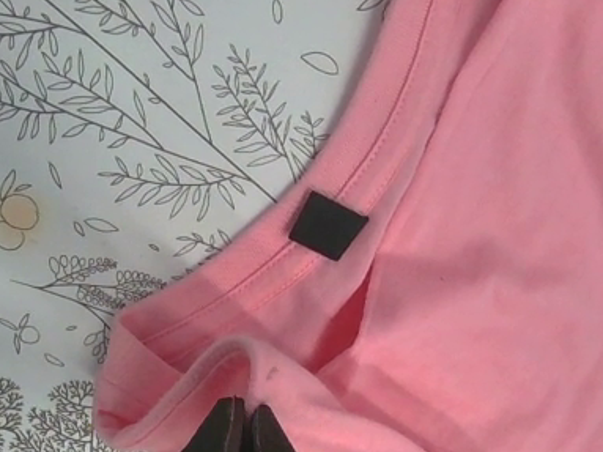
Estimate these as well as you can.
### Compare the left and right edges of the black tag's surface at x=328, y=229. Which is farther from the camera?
right

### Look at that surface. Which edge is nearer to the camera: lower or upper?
upper

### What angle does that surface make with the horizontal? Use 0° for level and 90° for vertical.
2 degrees

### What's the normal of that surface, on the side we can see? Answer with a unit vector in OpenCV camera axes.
x=0.28, y=0.25, z=-0.93

